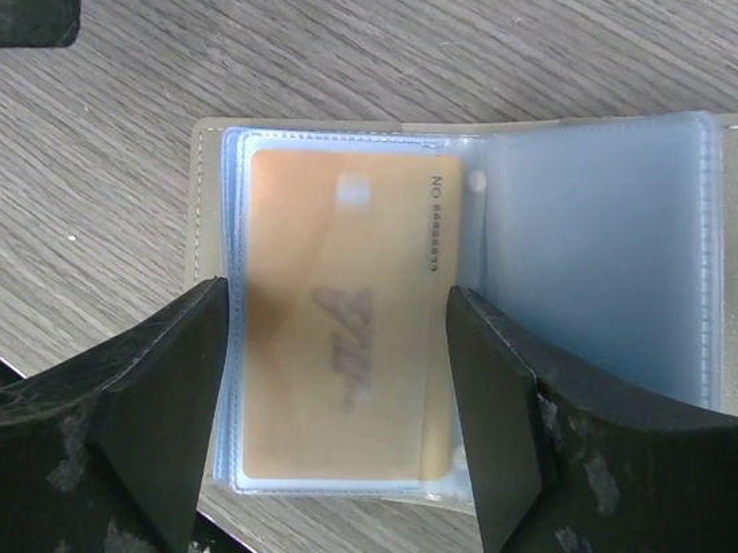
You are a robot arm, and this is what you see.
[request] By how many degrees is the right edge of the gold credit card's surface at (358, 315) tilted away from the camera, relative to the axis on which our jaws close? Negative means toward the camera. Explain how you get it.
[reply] Normal (right, down, forward): [0.03, 0.11, -0.99]
Line between the fingertips: [1.00, 0.00, 0.04]
Result: -1
